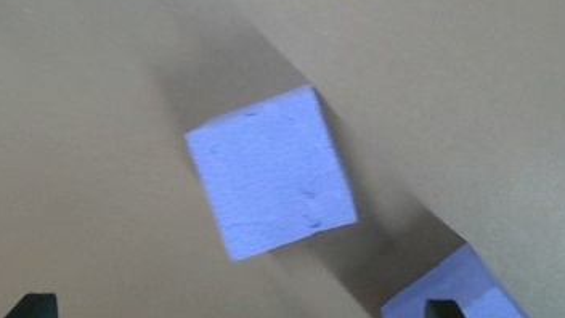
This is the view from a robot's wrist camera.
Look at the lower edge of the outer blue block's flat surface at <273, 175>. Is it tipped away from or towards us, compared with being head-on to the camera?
Away from us.
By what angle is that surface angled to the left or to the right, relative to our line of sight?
To the left by 4°.
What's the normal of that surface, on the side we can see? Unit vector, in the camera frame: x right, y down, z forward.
(-0.06, 0.17, -0.98)
